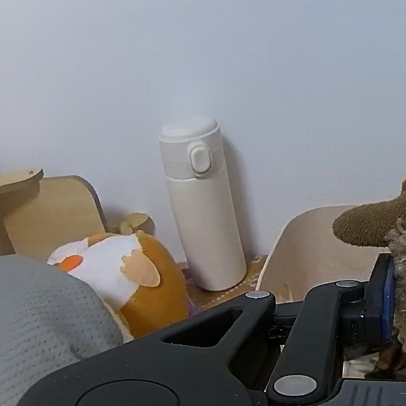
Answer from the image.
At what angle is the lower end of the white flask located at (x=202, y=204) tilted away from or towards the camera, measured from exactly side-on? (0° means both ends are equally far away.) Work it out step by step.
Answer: Ends: lower (x=223, y=289); upper (x=186, y=118)
Axis, upper to lower (right, down, forward): [0.19, 0.87, 0.46]
Result: away by 29 degrees
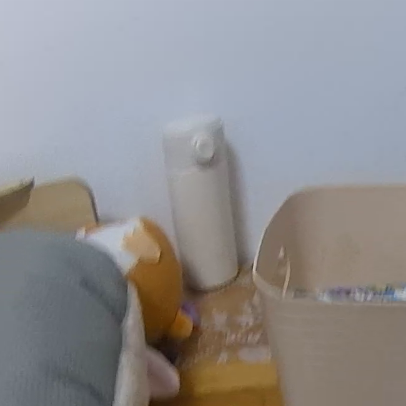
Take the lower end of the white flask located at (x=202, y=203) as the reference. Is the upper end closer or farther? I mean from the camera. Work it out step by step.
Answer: Ends: upper (x=190, y=118); lower (x=218, y=289)
Axis, lower to upper (right, down, forward): [-0.18, -0.93, -0.33]
Result: closer
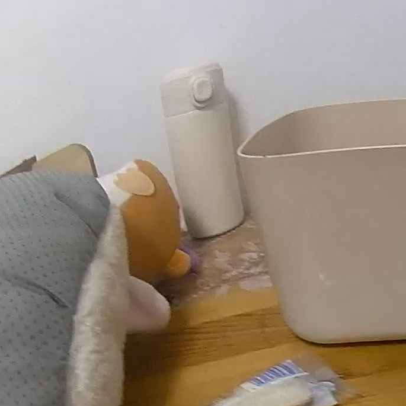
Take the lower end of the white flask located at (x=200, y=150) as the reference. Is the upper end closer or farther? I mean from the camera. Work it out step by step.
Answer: Ends: upper (x=190, y=66); lower (x=216, y=234)
Axis, lower to upper (right, down, forward): [-0.24, -0.93, -0.29]
Result: closer
